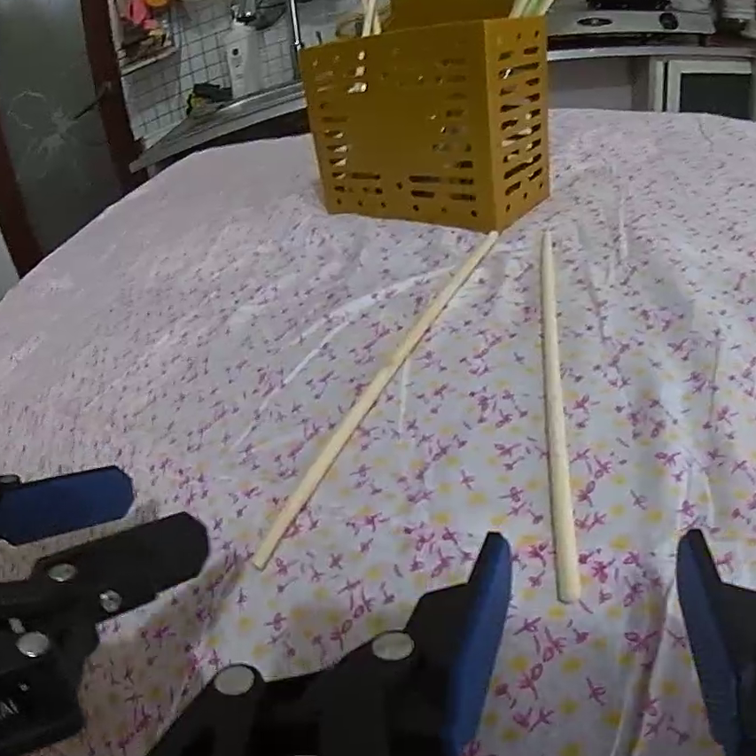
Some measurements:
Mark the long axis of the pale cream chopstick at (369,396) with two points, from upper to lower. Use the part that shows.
(497,234) and (257,567)

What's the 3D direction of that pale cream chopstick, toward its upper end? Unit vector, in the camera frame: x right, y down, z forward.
[0.49, -0.64, 0.59]

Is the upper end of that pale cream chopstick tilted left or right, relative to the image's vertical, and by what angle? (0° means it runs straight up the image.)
Right by 36 degrees.

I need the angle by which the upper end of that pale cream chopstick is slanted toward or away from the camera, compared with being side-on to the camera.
Away from the camera by 40 degrees.

